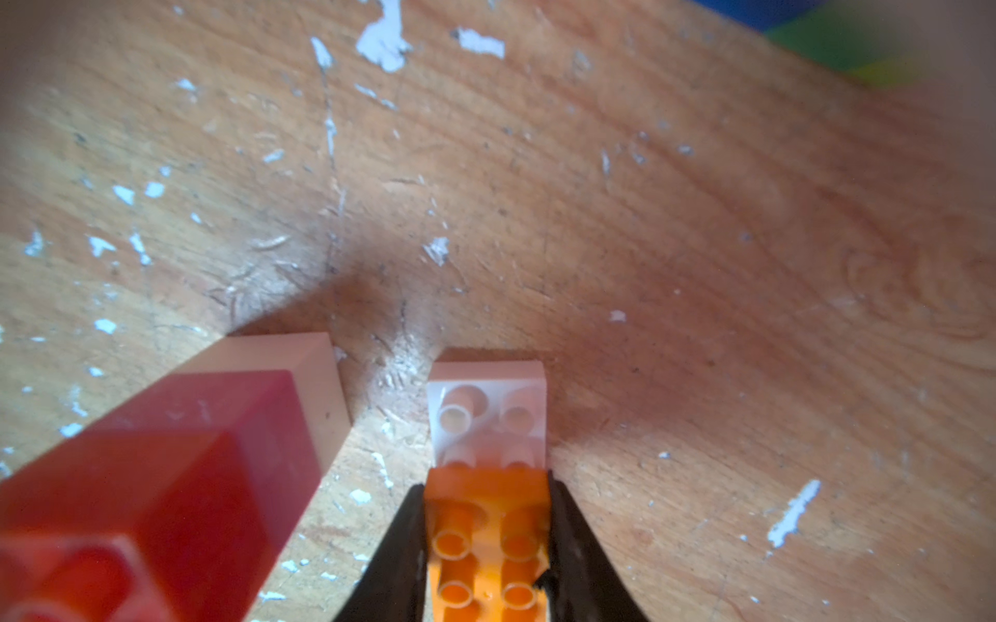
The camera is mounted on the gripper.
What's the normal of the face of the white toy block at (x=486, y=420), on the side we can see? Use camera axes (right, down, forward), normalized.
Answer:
[0.02, 0.16, -0.99]
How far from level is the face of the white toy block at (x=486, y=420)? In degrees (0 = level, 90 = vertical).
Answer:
12°
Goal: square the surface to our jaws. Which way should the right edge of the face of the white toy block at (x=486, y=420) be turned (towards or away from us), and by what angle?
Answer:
0°
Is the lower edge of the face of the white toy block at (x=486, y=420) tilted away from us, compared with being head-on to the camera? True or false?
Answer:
true
